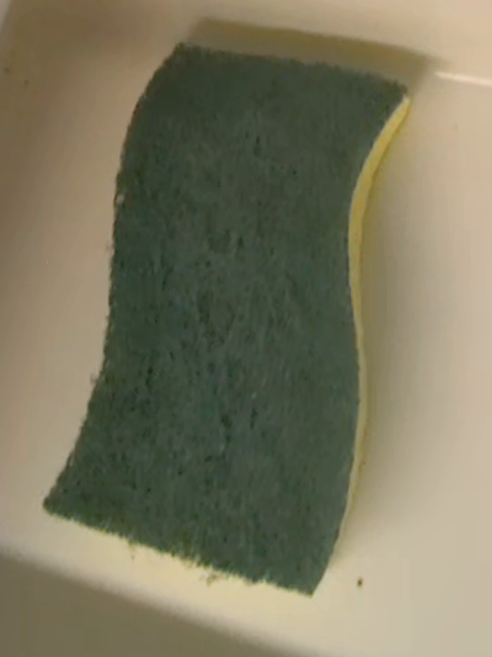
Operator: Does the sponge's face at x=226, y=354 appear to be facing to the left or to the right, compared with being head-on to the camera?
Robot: left
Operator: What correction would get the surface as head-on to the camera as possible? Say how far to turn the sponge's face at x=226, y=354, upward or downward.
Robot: turn it 1 degree up
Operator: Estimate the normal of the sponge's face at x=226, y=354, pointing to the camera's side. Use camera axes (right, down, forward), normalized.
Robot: [-0.34, -0.01, -0.94]
